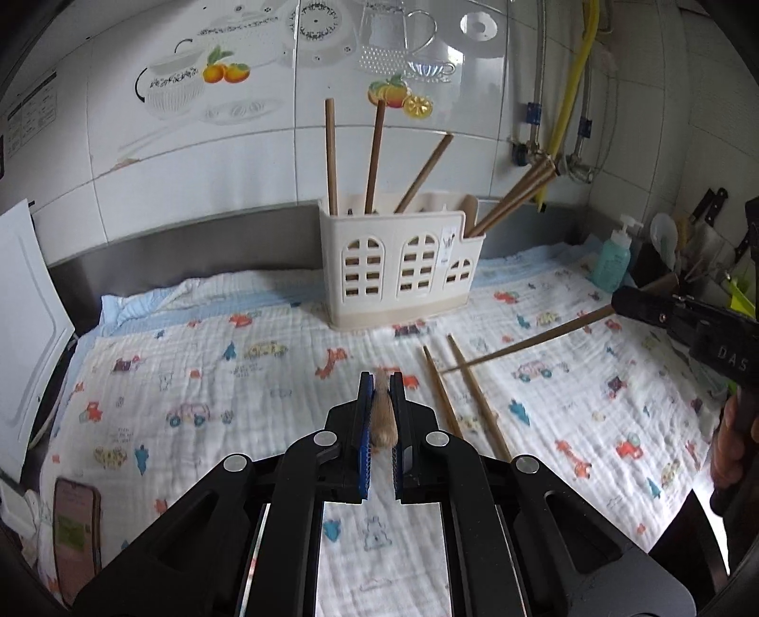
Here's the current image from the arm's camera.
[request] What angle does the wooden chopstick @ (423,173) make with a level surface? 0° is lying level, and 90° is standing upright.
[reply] 63°
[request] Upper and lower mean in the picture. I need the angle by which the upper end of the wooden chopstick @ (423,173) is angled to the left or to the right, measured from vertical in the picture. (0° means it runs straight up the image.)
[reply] right by 34°
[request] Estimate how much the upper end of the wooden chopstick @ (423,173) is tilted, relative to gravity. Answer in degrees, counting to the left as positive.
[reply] -27
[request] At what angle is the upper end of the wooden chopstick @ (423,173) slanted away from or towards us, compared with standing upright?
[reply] away by 4°
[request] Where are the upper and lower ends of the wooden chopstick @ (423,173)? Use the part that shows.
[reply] (451,133) and (396,214)
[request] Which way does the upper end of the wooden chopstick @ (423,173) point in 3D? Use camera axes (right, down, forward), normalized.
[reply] [0.49, -0.68, -0.54]
